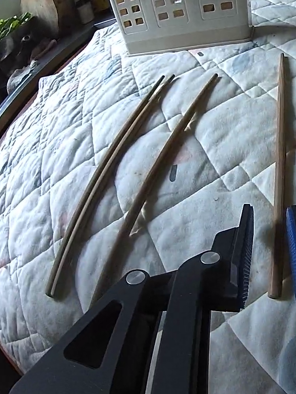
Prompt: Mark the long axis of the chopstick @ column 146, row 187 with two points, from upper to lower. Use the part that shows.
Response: column 216, row 74 and column 94, row 306

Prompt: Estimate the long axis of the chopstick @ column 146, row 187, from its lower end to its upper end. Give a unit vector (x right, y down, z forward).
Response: x=0.46, y=-0.84, z=0.29

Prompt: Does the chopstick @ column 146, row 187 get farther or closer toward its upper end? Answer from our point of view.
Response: Farther.

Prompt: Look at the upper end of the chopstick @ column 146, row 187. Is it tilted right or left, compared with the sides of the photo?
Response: Right.

